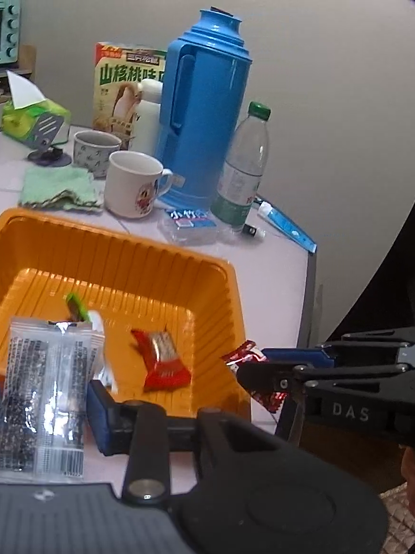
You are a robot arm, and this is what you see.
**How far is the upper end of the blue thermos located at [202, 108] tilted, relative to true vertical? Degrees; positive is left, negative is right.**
6

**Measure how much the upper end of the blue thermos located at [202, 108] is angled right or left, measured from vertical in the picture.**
Right by 7°

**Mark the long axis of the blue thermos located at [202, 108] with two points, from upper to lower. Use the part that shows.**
[211, 7] and [185, 210]

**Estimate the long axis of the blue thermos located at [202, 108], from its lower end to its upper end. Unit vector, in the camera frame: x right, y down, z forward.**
(0.27, -0.79, -0.54)

